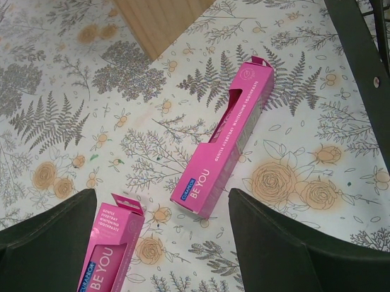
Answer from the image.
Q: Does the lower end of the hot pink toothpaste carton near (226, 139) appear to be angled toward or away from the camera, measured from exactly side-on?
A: toward the camera
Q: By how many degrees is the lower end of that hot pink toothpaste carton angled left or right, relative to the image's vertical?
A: 27 degrees left
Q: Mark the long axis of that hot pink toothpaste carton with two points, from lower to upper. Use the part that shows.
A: (189, 210) and (267, 60)
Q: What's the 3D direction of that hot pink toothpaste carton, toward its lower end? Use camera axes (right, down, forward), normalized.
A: [-0.46, 0.86, -0.22]
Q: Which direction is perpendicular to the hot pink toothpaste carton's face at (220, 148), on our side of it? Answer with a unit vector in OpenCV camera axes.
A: [-0.30, -0.38, -0.88]
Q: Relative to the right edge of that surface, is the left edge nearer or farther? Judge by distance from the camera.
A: farther
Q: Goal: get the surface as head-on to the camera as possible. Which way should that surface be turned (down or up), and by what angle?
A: turn it 22 degrees down
